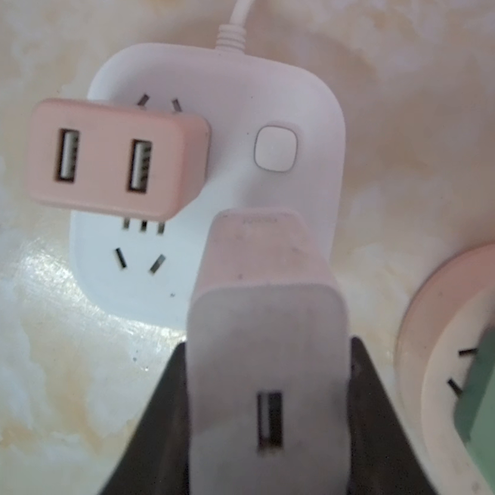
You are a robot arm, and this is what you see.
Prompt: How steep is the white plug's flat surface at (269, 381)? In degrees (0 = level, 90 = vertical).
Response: 3 degrees

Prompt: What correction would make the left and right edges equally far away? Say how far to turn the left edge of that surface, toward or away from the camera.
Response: turn it 4 degrees away from the camera

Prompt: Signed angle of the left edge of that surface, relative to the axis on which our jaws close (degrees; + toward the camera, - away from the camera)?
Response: 2

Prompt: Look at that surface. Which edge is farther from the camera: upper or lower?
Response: lower

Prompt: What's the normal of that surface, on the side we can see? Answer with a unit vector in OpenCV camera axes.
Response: (0.00, 0.26, -0.96)

